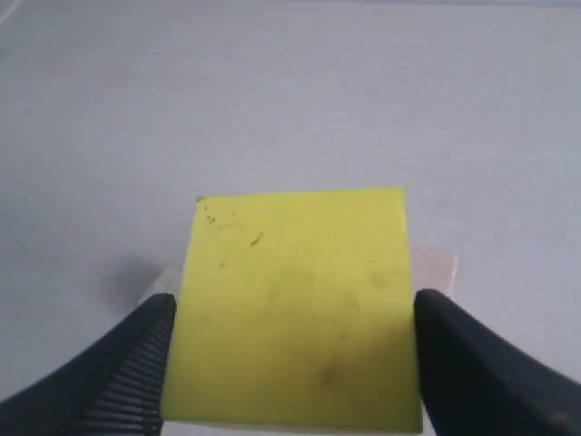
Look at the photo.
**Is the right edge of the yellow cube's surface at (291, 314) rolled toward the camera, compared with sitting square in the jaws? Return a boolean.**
true

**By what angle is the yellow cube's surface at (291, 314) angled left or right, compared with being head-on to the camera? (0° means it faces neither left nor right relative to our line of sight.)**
left by 13 deg

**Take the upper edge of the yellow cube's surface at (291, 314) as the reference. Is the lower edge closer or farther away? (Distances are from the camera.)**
closer

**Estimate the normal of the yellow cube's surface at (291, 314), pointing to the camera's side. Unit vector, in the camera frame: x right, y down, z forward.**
[-0.21, -0.48, -0.85]

